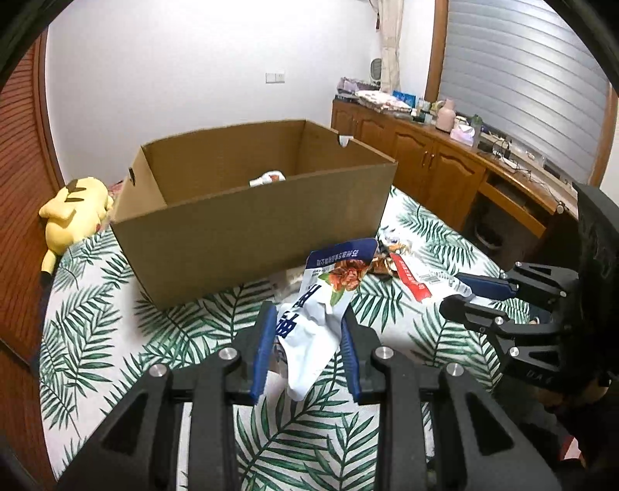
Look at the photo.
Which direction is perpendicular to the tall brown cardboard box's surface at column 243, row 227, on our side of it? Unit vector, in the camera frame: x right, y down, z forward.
(0.49, 0.64, -0.60)
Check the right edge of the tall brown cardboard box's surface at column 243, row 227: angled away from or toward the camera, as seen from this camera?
away
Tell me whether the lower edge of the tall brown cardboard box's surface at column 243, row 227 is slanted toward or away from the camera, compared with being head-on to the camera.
away
